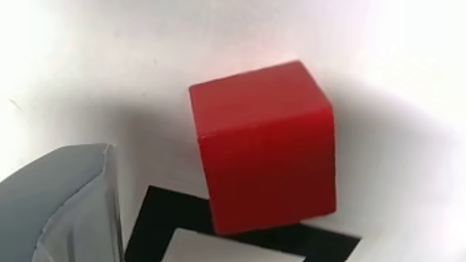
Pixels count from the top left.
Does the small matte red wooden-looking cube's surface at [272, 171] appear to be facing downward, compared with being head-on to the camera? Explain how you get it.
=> Normal (right, down, forward): (0.15, 0.48, -0.87)
Result: Yep
